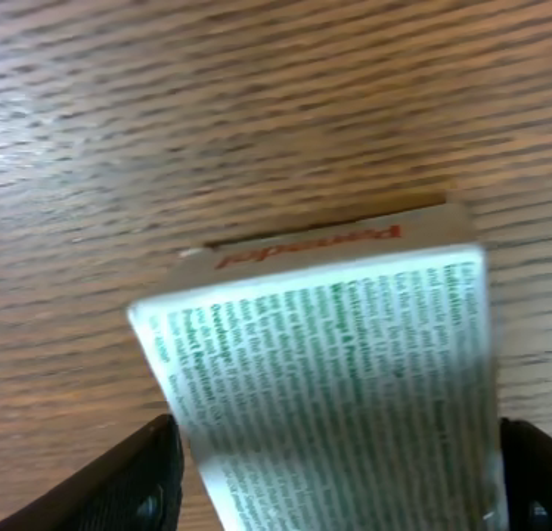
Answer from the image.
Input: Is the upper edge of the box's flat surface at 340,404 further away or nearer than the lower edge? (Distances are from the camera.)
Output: Nearer
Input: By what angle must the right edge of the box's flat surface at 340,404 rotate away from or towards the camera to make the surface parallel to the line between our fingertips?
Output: Turn it 2° away from the camera
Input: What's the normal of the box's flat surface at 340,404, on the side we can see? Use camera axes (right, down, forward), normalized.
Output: x=-0.19, y=0.36, z=-0.92
